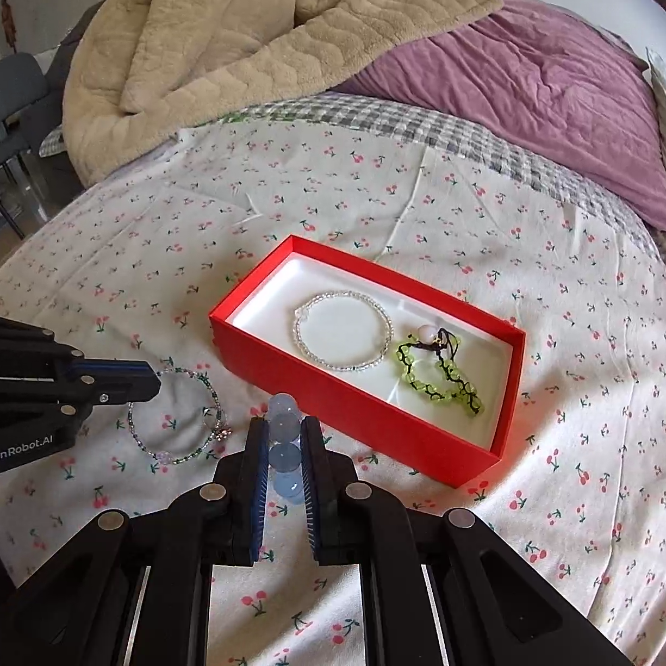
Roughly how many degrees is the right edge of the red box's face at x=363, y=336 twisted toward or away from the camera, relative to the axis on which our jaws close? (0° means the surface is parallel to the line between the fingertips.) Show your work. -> Normal (right, down, forward): (0.03, -0.57, -0.82)
Line between the fingertips: (0.99, 0.00, 0.14)
Result: toward the camera by 5°
